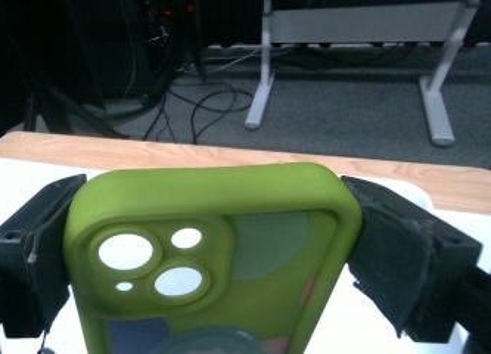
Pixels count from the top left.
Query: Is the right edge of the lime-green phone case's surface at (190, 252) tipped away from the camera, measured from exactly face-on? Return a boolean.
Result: True
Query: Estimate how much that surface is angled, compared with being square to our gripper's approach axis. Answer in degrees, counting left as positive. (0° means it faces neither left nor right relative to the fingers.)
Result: -7
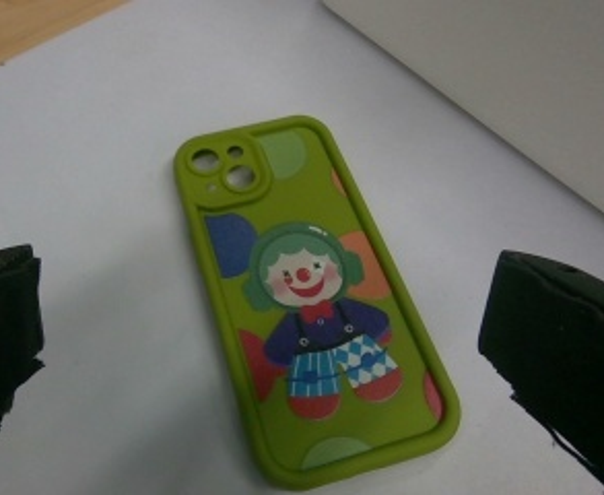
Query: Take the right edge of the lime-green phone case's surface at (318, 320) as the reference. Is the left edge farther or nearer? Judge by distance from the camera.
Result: Nearer
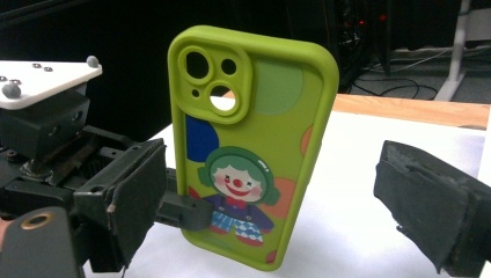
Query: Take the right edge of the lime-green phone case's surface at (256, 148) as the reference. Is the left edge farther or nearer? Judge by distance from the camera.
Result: Farther
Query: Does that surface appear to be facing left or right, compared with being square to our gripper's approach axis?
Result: Left
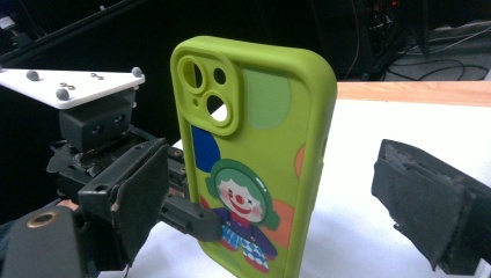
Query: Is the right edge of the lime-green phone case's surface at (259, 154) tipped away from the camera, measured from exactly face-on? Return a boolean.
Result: False
